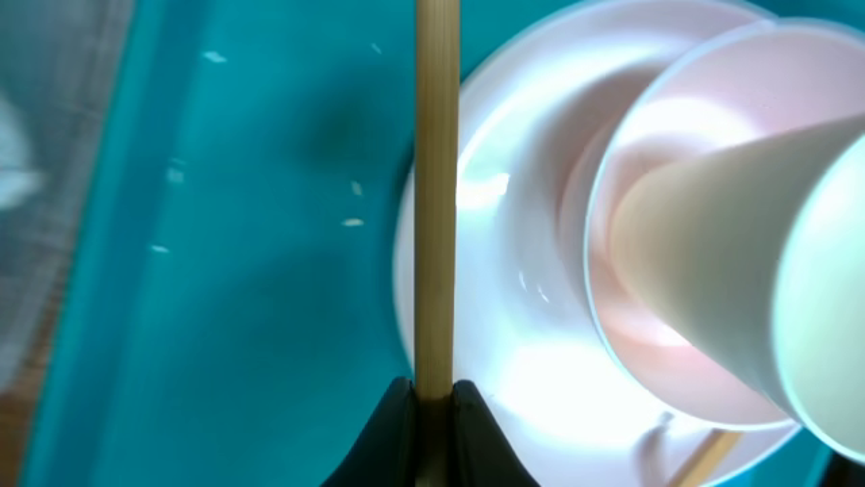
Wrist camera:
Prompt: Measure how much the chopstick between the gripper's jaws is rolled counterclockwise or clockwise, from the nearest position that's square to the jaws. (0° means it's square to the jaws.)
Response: 0°

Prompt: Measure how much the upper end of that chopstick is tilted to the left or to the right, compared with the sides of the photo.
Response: 1° right

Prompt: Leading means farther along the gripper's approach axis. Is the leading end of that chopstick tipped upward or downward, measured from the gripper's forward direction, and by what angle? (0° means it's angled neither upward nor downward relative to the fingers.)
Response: 74° up

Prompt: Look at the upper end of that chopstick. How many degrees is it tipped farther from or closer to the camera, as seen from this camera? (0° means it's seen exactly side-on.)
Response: 13° closer

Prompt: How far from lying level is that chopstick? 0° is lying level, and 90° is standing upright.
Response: 3°

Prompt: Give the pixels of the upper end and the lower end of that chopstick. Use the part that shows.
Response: (x=438, y=0) and (x=433, y=485)

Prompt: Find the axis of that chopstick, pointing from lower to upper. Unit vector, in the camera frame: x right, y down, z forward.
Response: x=0.01, y=-0.98, z=-0.18

